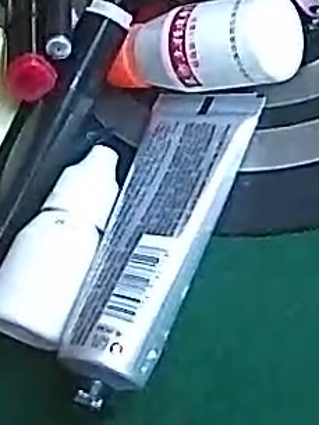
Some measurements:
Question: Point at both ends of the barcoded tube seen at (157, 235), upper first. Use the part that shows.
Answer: (214, 79) and (96, 388)

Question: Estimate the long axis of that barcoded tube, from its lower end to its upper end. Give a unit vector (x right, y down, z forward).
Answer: (0.30, -0.83, 0.47)

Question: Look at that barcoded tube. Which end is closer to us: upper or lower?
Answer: The lower end.

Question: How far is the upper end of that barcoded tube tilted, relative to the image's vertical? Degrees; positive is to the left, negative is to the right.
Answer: -21

